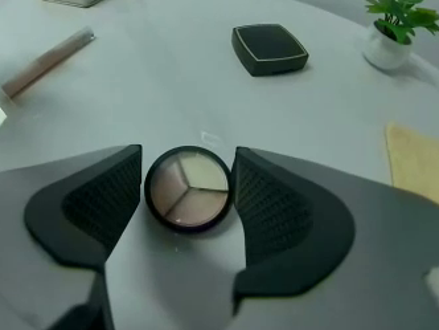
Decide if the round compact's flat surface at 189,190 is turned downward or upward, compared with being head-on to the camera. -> up
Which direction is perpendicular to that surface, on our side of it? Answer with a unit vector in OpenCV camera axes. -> (0.11, -0.30, -0.95)
